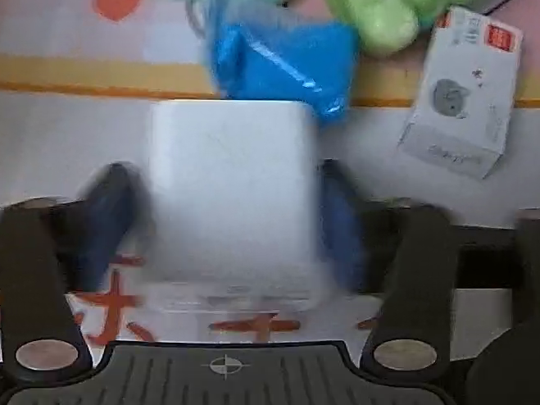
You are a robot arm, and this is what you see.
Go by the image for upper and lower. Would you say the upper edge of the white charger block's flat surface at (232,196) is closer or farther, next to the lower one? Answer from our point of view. farther
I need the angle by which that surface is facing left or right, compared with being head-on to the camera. 0 deg
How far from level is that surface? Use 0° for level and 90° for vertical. 5 deg
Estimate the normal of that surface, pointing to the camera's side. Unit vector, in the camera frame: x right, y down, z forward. x=0.05, y=-0.35, z=-0.93
